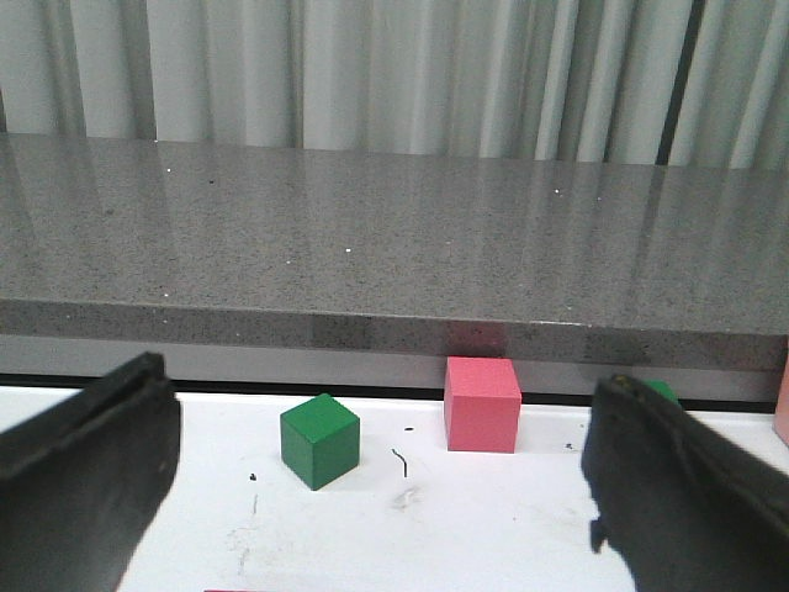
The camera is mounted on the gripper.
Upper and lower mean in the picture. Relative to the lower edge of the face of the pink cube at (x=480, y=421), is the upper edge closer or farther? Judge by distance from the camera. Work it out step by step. Normal (right, down, forward): (-0.04, 0.48, -0.87)
Result: Closer
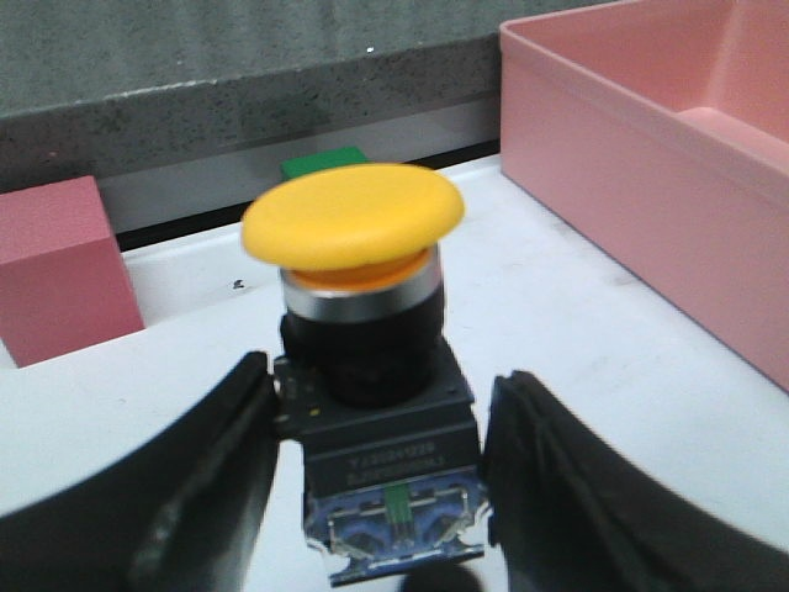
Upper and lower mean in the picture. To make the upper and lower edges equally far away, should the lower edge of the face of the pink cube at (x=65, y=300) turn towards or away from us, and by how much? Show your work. Normal (right, down, forward): (0.45, 0.62, -0.64)
Result: Turn it 39° towards us
